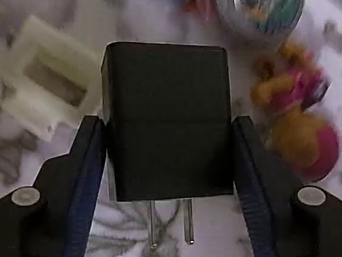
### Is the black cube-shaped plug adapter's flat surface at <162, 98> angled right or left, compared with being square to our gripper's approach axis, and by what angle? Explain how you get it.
Normal (right, down, forward): (0.19, -0.18, -0.97)
Fingers: (-0.03, -0.50, 0.86)
Result: Right by 12°.

